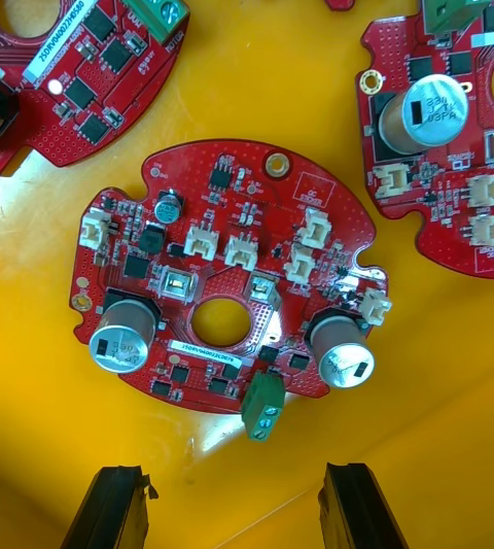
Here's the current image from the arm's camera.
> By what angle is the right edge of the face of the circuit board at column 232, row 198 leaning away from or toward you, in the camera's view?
0°
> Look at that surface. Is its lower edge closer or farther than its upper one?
farther
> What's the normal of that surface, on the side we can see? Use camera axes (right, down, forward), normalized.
x=0.04, y=0.43, z=-0.90
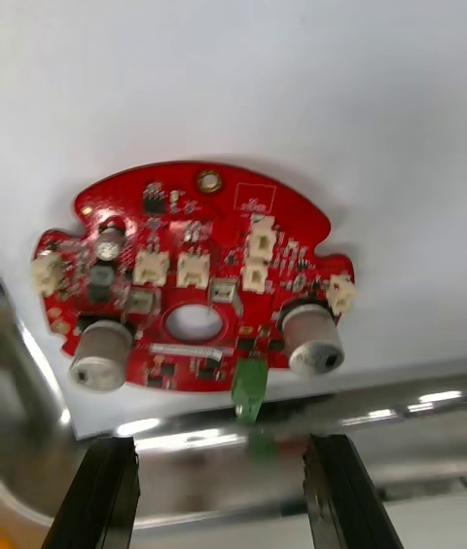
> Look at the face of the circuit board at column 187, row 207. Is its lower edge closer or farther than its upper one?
farther
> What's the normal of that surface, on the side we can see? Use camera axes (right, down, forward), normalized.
x=0.05, y=0.63, z=-0.77
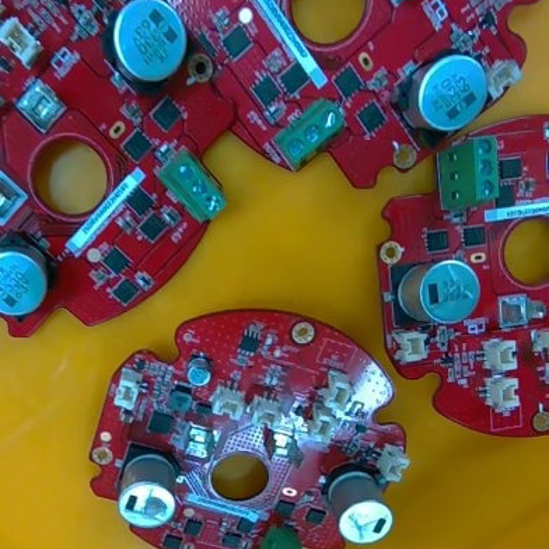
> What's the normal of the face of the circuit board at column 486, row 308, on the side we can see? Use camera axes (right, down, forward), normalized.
x=0.14, y=-0.05, z=-0.99
